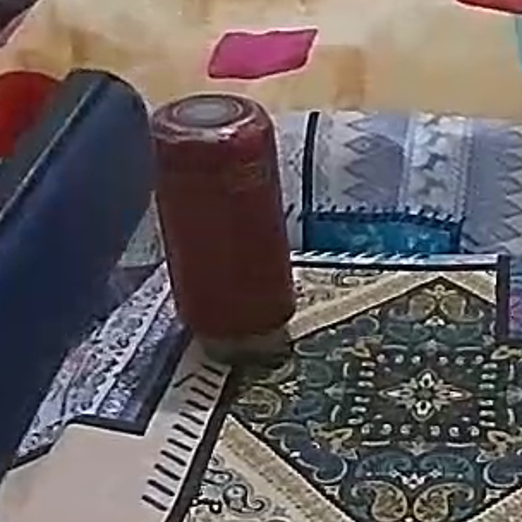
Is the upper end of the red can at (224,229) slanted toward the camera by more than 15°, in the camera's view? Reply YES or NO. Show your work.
Ends: upper (206,94); lower (247,363)
Axis, lower to upper (right, down, forward): x=-0.10, y=-0.87, z=-0.48
Result: YES
